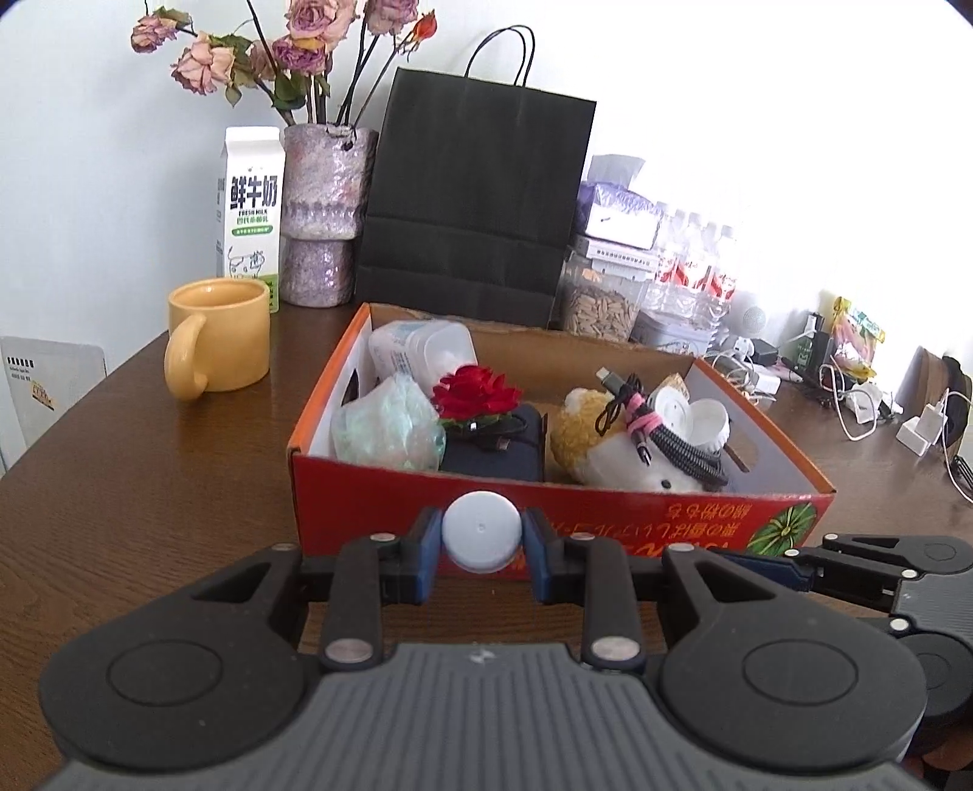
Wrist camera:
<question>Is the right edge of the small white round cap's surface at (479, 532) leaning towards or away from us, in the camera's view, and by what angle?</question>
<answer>1° towards us</answer>
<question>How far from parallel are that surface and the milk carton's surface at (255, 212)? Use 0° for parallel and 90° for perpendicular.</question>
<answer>65°</answer>
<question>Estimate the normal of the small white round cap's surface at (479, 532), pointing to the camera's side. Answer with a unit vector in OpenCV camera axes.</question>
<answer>(0.00, -0.37, -0.93)</answer>
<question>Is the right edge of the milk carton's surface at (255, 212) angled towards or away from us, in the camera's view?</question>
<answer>Away from us</answer>
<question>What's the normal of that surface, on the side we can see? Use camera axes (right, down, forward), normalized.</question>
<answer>(0.65, 0.43, -0.62)</answer>
